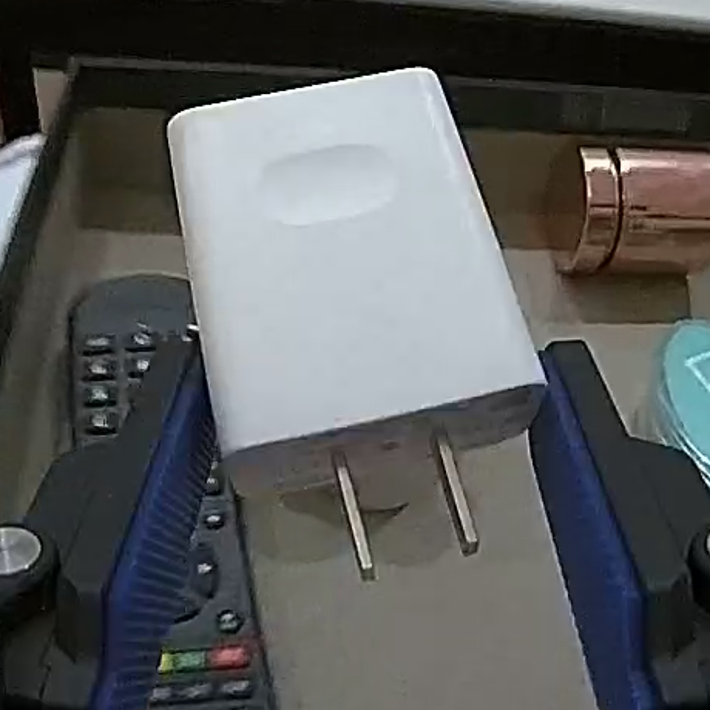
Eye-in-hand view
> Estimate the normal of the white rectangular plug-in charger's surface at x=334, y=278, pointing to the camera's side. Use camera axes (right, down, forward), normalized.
x=-0.04, y=-0.44, z=-0.90
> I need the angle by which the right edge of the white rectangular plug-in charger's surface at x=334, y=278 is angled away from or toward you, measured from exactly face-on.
toward me by 4°
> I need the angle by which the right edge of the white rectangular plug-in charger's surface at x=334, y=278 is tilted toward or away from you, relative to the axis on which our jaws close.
toward me by 3°
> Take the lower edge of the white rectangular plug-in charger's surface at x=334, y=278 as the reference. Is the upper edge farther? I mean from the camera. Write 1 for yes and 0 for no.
1
